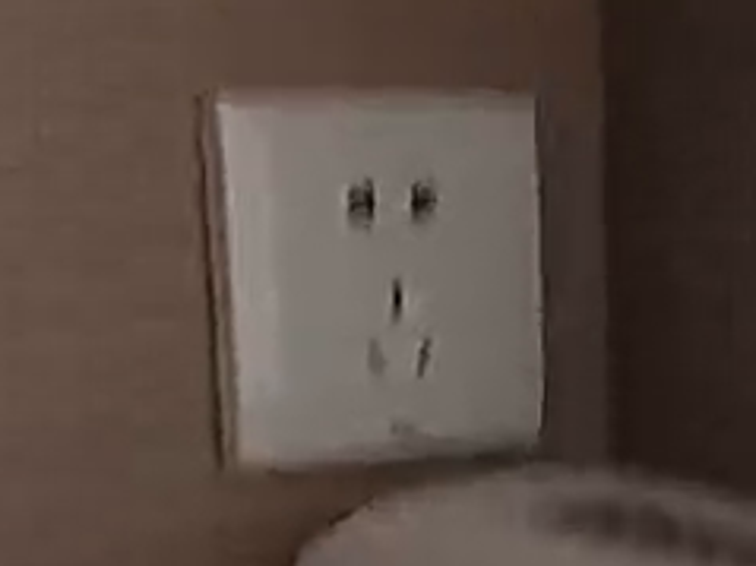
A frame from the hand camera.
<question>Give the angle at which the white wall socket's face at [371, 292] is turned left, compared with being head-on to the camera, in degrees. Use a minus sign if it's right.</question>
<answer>-35</answer>
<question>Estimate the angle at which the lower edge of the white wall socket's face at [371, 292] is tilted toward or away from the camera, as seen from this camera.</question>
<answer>Away by 3°.</answer>
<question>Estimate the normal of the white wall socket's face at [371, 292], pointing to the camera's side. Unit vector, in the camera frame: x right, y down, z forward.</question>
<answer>[0.58, 0.04, -0.81]</answer>
